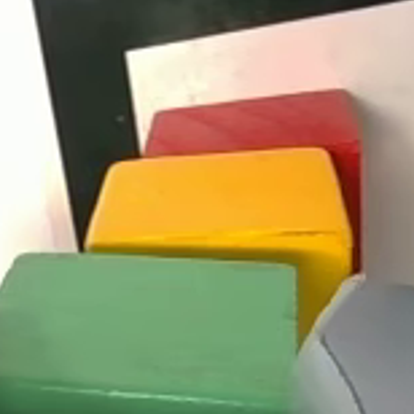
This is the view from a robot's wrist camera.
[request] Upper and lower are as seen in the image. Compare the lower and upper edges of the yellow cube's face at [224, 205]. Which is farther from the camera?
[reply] The upper edge
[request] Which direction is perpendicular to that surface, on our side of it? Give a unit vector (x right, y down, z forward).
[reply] x=-0.05, y=-0.93, z=-0.36
